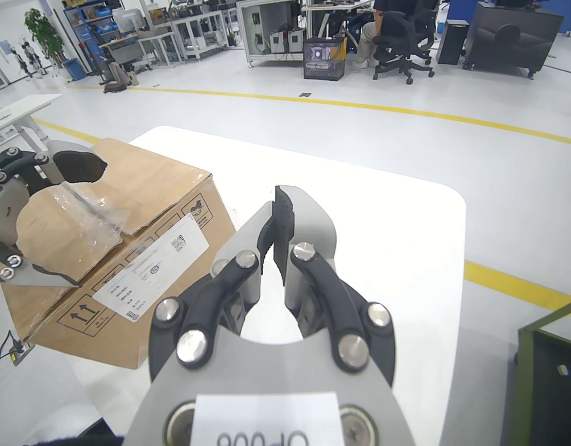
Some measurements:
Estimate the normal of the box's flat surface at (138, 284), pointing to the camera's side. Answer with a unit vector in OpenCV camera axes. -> [0.83, 0.36, -0.43]
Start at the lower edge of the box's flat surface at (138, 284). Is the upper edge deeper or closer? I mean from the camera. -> Closer
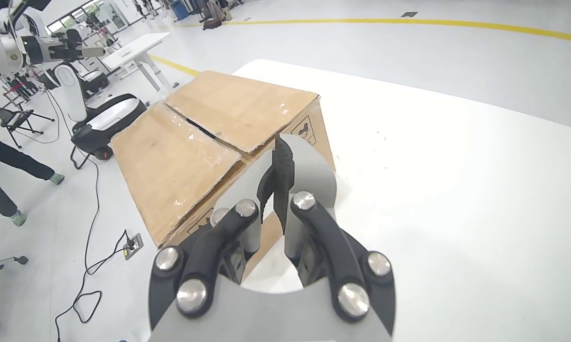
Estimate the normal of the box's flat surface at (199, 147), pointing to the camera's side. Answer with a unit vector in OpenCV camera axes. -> [-0.29, -0.56, -0.78]
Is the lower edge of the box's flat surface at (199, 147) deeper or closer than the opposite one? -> Closer
